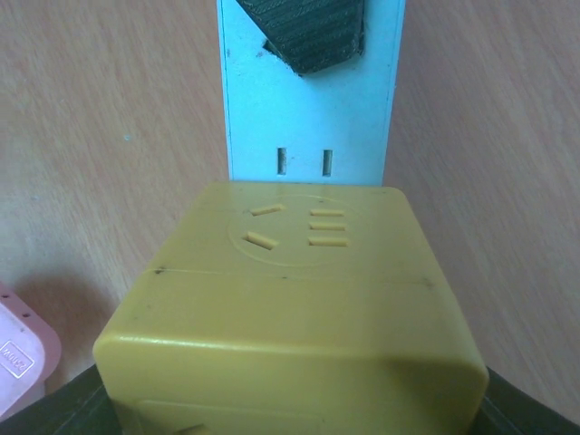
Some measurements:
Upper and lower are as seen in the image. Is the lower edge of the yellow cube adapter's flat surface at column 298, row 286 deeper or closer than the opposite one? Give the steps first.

Normal (right, down, forward): (0.02, -0.87, -0.49)
Result: closer

